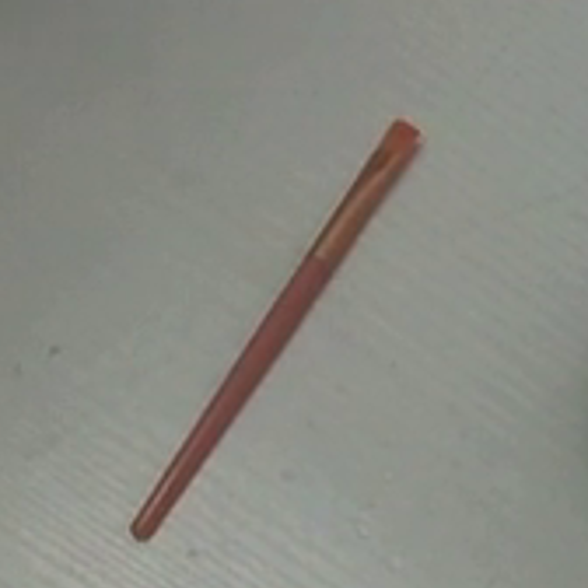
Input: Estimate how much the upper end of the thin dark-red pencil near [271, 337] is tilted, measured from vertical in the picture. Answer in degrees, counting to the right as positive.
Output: 34
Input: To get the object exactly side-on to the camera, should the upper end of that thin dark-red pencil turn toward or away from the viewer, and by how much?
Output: turn it 19 degrees toward the viewer
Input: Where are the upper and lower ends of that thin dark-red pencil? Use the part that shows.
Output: [412, 126] and [136, 539]
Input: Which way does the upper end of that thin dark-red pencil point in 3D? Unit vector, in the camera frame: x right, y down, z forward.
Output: (0.53, -0.77, 0.35)
